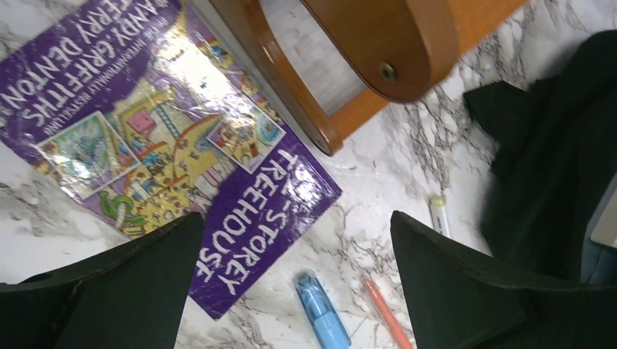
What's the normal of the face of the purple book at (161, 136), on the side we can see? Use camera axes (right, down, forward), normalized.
(0.31, 0.14, -0.94)
